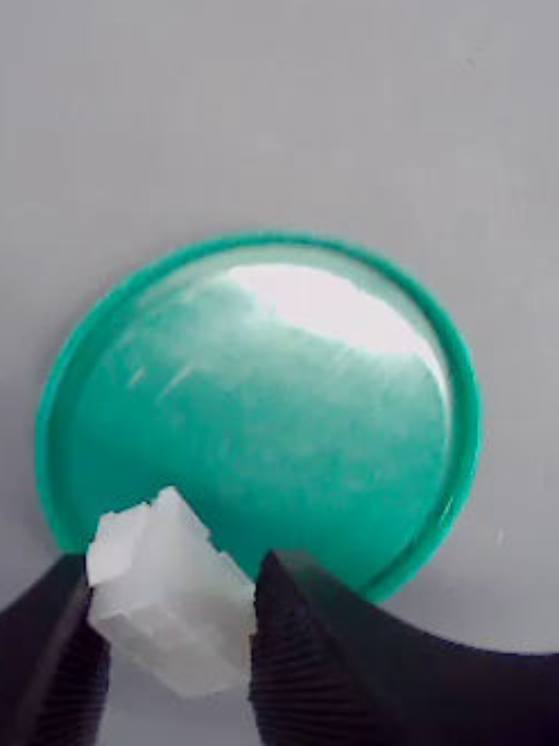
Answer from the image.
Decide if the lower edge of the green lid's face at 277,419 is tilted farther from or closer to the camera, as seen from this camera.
Farther
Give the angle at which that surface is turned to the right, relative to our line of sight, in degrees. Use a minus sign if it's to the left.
4
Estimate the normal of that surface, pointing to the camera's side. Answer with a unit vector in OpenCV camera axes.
(0.06, 0.15, -0.99)
